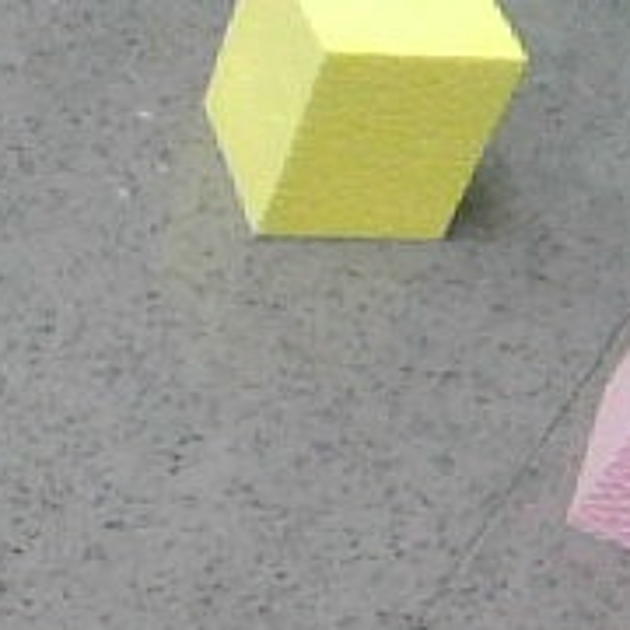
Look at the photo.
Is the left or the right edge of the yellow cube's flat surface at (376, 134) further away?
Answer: the right edge
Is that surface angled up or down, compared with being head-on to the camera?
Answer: down
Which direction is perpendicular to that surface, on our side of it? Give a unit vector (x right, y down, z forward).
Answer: [0.27, 0.66, -0.70]
